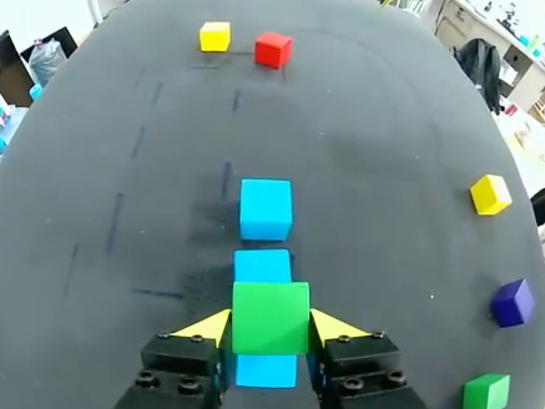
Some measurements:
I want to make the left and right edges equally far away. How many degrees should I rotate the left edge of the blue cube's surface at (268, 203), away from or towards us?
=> Turn it away from us by 6 degrees
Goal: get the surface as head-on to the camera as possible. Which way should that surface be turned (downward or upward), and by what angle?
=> Turn it downward by 27 degrees
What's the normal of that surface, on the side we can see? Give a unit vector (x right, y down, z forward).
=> (0.11, -0.45, -0.88)
